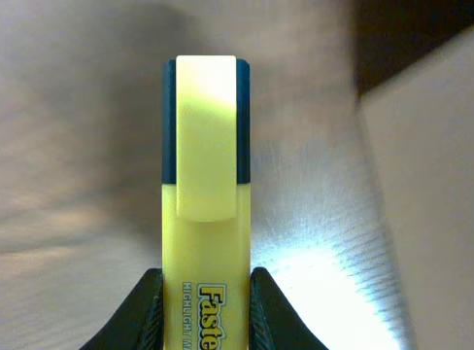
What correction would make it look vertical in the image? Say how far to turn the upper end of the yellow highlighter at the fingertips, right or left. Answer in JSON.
{"turn": "right", "degrees": 2}
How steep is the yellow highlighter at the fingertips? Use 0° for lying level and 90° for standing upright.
1 deg
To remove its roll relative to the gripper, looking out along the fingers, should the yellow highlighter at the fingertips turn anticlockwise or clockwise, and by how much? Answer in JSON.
{"turn": "clockwise", "degrees": 3}
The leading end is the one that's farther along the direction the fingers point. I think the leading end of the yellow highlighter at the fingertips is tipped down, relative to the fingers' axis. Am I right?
No
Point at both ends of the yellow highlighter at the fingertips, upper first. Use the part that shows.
(201, 55) and (210, 349)
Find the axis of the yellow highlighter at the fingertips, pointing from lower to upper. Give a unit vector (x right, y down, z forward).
[-0.03, -1.00, -0.03]
